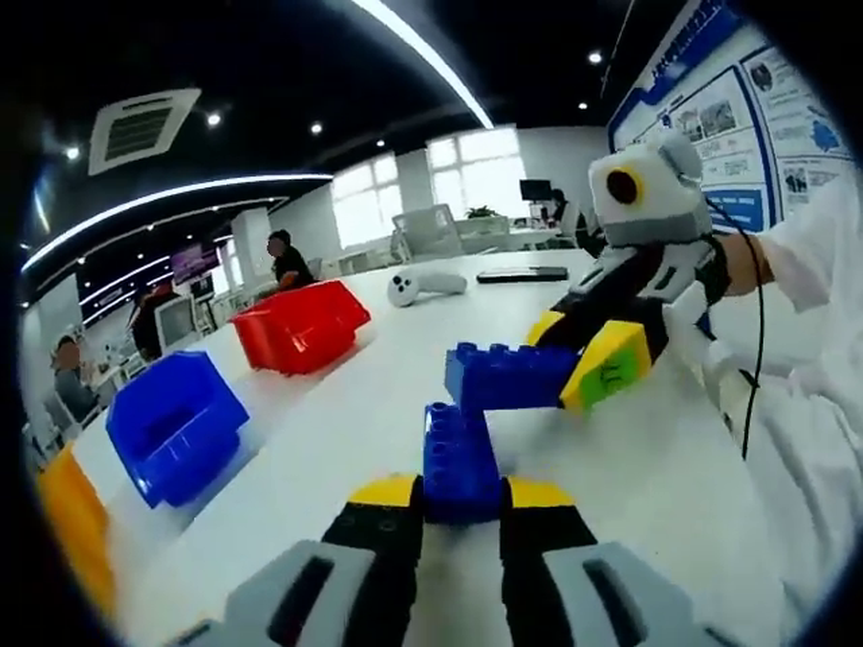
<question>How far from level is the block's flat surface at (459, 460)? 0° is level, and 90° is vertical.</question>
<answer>8 degrees</answer>
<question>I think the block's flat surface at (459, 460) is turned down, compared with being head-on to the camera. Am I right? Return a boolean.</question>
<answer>False</answer>
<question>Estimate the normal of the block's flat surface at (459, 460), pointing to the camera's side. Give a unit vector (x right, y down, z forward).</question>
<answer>x=-0.05, y=-0.94, z=-0.33</answer>
